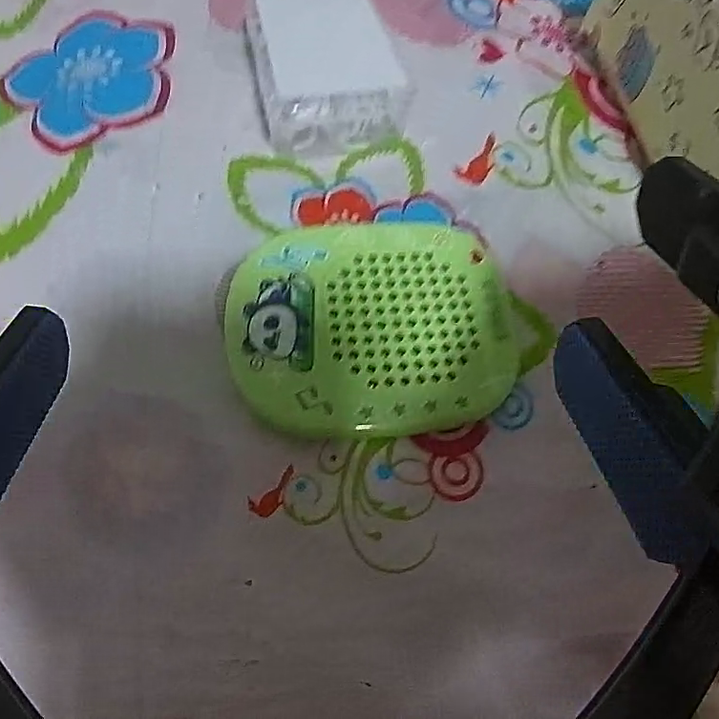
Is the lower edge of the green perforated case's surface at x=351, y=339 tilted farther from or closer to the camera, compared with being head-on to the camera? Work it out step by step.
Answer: Normal (right, down, forward): x=0.12, y=-0.37, z=-0.92
Result: Closer.
